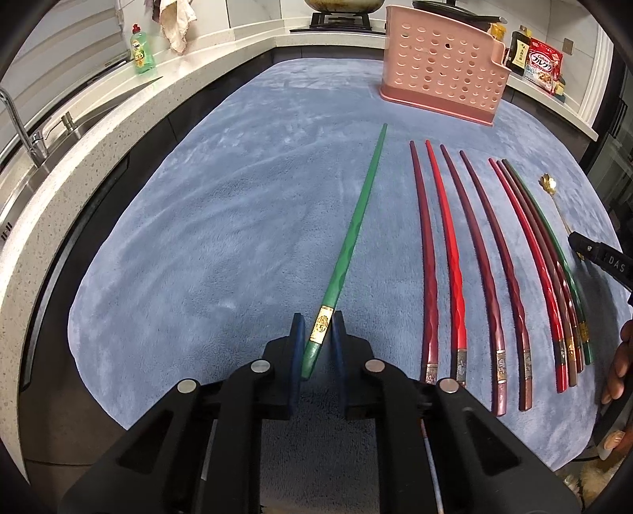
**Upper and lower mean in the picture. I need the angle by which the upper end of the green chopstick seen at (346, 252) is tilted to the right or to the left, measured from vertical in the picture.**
right by 18 degrees

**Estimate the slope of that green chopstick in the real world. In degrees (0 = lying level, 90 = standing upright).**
0 degrees

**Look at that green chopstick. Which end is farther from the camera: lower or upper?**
upper

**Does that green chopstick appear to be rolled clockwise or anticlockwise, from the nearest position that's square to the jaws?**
clockwise

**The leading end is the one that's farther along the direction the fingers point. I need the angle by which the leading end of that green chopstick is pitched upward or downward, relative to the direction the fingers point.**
up by 44 degrees

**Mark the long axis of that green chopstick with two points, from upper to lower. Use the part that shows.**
(385, 123) and (302, 379)

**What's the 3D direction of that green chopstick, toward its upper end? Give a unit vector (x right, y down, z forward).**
[0.33, -0.81, 0.48]

